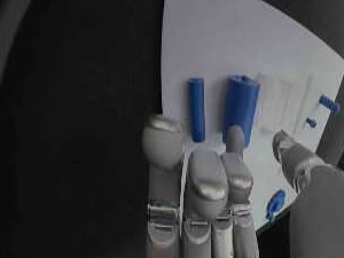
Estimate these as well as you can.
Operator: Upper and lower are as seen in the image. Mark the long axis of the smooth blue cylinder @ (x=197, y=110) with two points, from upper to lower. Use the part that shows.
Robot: (x=196, y=78) and (x=199, y=142)
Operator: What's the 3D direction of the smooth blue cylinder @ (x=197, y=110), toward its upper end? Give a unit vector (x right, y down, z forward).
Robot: [-0.16, -0.88, -0.45]
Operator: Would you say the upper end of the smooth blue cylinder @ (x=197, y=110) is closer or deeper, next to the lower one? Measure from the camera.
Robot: Closer.
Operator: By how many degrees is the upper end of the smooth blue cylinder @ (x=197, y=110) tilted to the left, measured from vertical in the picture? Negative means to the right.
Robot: 2
